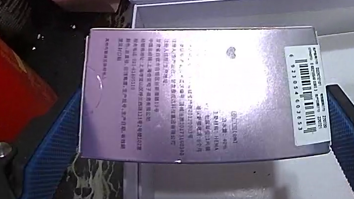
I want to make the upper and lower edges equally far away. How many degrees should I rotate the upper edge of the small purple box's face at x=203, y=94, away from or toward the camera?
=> turn it toward the camera by 10 degrees
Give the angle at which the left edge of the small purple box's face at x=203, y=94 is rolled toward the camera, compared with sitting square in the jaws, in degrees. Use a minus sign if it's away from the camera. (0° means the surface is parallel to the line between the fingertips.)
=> 0
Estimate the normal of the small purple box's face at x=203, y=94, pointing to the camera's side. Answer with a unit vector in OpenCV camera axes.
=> (-0.06, -0.15, -0.99)
